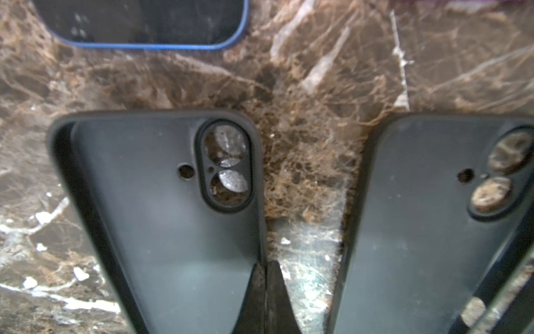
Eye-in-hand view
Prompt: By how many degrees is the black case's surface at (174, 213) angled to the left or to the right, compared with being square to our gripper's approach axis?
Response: 3° left

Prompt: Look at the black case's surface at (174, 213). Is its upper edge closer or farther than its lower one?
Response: closer

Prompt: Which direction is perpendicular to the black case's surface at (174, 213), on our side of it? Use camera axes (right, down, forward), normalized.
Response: [-0.04, 0.37, -0.93]

